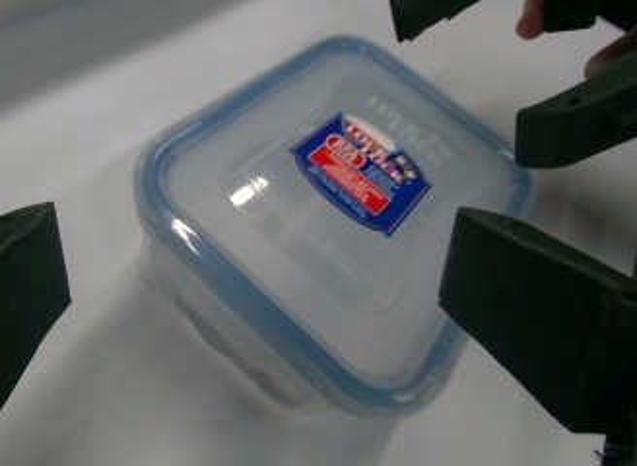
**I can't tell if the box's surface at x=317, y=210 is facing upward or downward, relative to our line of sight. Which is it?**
upward

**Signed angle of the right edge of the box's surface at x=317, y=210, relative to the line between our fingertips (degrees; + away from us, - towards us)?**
15

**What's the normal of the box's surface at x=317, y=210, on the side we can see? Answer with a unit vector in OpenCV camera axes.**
x=0.43, y=-0.49, z=-0.76

